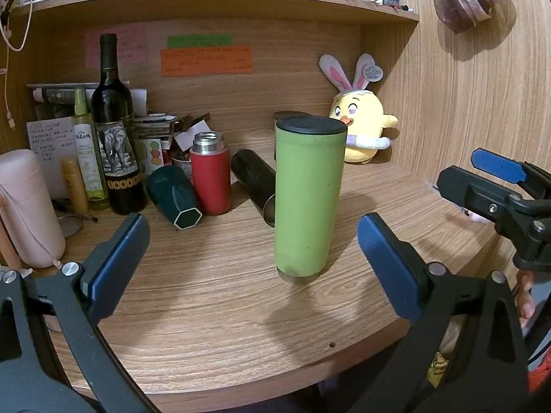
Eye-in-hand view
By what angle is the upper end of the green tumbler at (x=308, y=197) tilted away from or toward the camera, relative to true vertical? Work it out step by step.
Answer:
Ends: upper (x=311, y=114); lower (x=301, y=278)
Axis, lower to upper (right, down, forward): [-0.01, -0.84, -0.54]
Up: [0.02, -0.85, -0.53]
Result: 1° toward the camera
